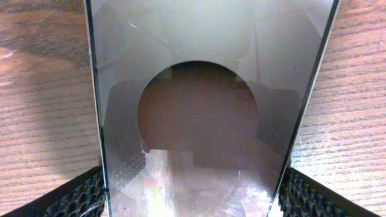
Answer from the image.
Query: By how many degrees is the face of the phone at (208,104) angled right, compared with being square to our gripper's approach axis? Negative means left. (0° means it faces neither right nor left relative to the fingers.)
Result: 0
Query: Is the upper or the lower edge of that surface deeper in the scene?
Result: lower
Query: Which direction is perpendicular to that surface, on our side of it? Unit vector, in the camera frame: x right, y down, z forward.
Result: [-0.01, 0.33, -0.94]
